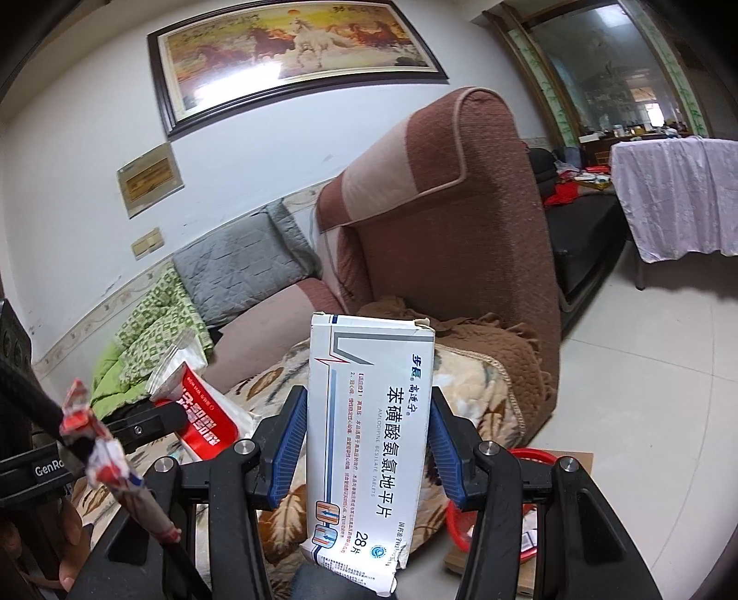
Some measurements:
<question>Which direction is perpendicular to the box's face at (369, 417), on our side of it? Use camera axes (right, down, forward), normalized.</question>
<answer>[-0.20, -0.23, -0.95]</answer>
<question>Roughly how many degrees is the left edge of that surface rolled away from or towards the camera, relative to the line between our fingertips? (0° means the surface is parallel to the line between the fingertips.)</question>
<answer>away by 13 degrees</answer>
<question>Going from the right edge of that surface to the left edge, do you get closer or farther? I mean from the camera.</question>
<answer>farther</answer>
